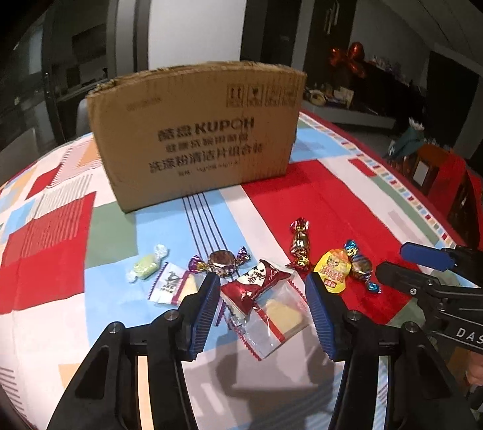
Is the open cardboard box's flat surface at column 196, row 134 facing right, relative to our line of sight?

Yes.

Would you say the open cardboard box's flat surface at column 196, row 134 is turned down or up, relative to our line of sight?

Down.

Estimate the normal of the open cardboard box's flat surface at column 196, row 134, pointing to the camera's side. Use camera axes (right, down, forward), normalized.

(0.36, 0.70, -0.62)

